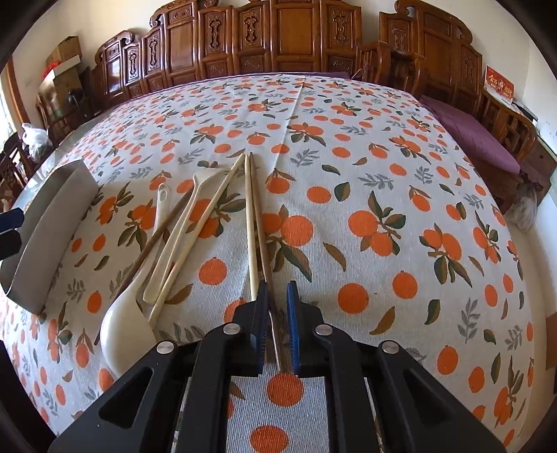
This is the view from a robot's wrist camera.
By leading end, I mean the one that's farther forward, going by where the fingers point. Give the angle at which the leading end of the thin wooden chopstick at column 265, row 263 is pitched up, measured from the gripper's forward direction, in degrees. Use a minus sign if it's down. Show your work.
Ends: upper column 250, row 152; lower column 283, row 372
Axis, lower to upper (right, down, forward): (-0.16, -0.79, 0.60)
Fingers: (-0.01, -0.22, 0.98)
Result: 40
